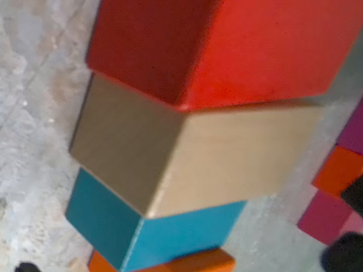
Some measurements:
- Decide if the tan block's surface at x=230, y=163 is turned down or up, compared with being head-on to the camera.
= Down
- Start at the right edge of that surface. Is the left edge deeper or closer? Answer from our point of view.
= Closer
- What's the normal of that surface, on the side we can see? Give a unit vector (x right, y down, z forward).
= (0.76, 0.45, -0.46)
